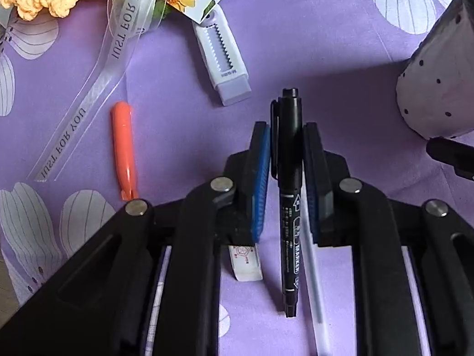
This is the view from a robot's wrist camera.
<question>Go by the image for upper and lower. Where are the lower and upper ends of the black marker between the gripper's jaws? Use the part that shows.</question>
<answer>(292, 318) and (287, 88)</answer>
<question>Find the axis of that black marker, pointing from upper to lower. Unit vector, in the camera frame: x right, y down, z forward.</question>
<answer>(0.04, 0.95, 0.30)</answer>
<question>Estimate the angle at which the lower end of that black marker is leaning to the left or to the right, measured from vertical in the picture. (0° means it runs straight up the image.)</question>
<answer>To the right by 1°</answer>
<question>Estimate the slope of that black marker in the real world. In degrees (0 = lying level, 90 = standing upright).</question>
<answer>21°</answer>
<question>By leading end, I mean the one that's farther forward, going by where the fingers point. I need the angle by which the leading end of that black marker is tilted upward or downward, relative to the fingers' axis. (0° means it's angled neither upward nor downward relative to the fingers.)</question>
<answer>Upward by 68°</answer>
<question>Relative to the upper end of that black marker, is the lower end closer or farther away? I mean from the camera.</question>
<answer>Farther away</answer>
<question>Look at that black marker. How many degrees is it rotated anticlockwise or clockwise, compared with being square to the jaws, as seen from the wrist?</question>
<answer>Anticlockwise by 1°</answer>
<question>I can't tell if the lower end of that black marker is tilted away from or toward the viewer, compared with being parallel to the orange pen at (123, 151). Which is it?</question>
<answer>Away from the viewer</answer>
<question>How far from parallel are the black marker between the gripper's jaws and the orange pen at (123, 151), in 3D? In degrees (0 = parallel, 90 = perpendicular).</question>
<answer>23°</answer>
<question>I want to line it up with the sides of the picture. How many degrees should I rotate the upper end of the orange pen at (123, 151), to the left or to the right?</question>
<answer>Turn it to the right by 6°</answer>
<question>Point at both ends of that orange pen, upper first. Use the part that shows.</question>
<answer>(120, 101) and (130, 201)</answer>
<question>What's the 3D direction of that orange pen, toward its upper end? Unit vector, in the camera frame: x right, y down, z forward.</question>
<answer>(-0.20, -0.98, 0.06)</answer>
